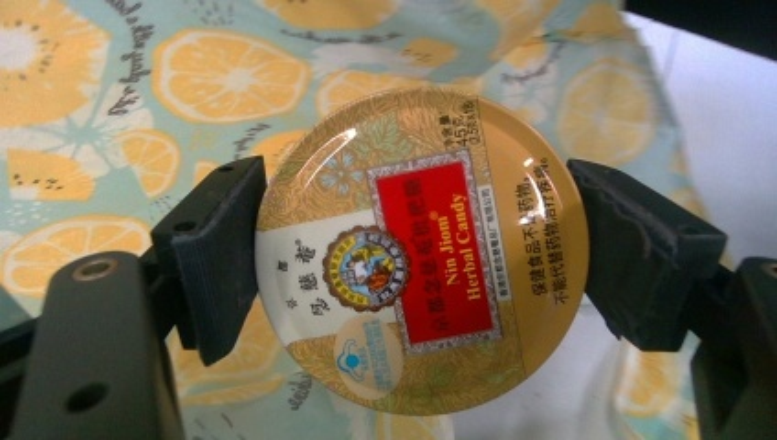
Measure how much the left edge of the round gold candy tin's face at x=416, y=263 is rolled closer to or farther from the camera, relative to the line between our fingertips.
1 degree farther

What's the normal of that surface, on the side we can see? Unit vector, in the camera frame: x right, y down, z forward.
[-0.02, 0.03, -1.00]

